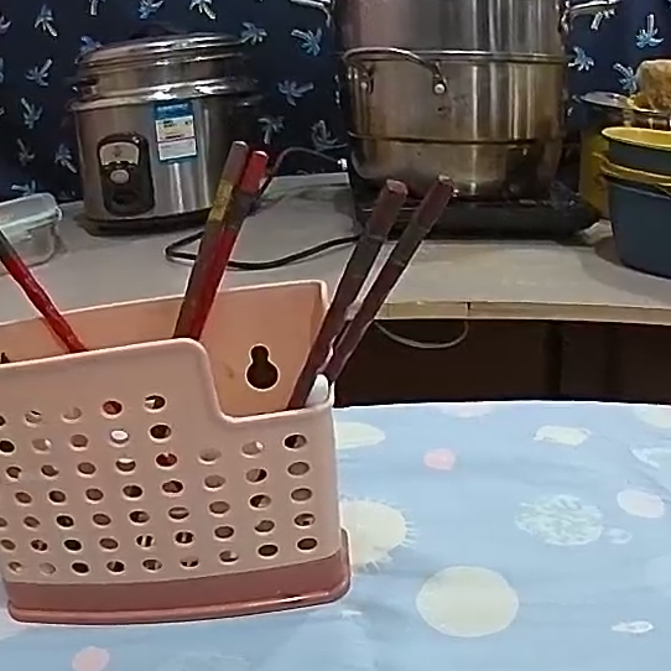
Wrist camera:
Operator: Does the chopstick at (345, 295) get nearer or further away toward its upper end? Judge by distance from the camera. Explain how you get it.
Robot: Ends: upper (400, 182); lower (291, 409)
Axis, lower to upper (right, down, forward): (0.33, -0.69, -0.64)
Result: Nearer.
